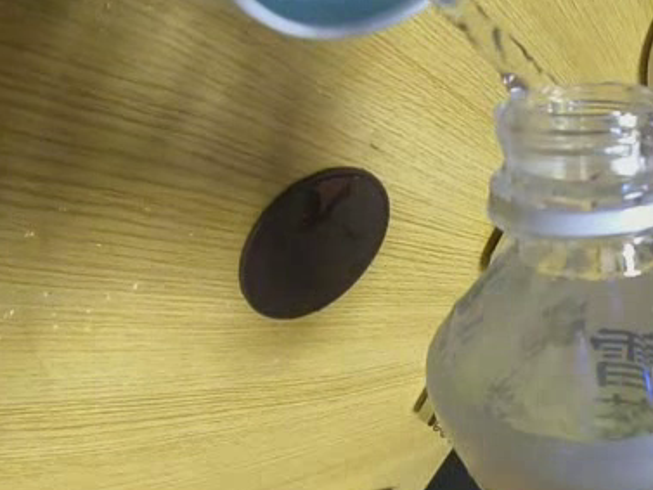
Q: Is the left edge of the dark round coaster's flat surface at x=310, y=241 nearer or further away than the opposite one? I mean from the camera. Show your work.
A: Normal (right, down, forward): [0.59, 0.54, -0.61]
Result: Nearer
